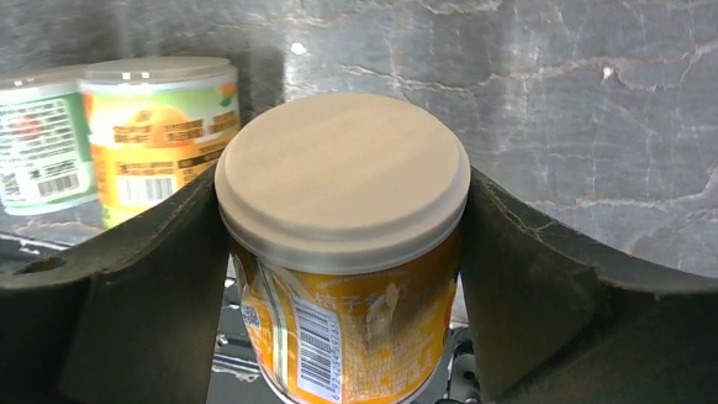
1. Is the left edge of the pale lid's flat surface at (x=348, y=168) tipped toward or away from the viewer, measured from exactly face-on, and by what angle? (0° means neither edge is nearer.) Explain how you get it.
Normal (right, down, forward): (0.00, -0.75, -0.67)
Result: Away by 2 degrees.
